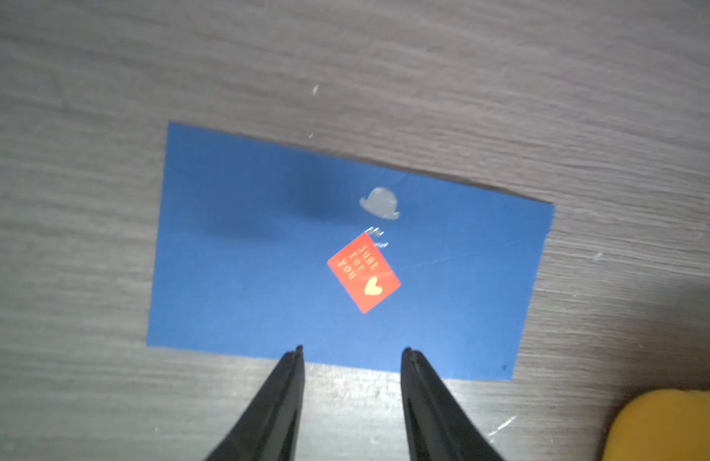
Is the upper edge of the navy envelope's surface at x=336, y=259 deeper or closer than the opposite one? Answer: closer
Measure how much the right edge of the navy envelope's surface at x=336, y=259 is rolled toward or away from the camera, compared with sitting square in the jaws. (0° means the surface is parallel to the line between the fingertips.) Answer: away by 7 degrees
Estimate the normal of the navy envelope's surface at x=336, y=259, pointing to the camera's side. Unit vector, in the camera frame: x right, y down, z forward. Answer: [0.16, 0.15, -0.98]
